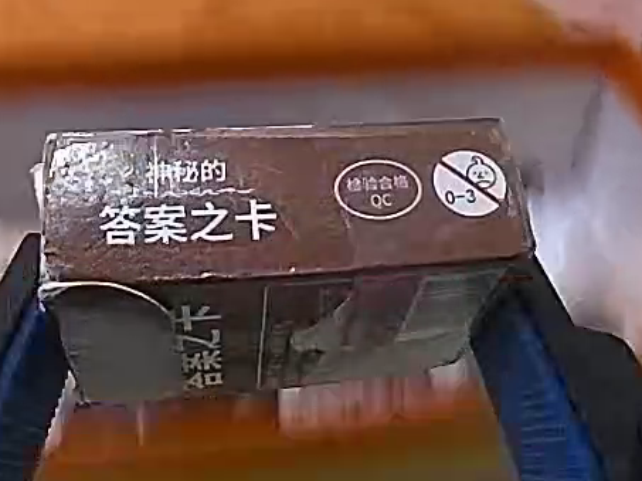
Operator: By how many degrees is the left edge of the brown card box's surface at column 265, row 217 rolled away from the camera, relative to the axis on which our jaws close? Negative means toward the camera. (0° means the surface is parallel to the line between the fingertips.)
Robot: -1
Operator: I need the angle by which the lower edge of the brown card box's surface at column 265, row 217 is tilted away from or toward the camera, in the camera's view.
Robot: 27° toward
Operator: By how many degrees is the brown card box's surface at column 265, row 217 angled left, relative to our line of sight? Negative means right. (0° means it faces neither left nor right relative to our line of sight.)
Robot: -2
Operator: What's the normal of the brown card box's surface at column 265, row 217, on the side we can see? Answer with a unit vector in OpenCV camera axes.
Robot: x=0.09, y=-0.43, z=-0.90
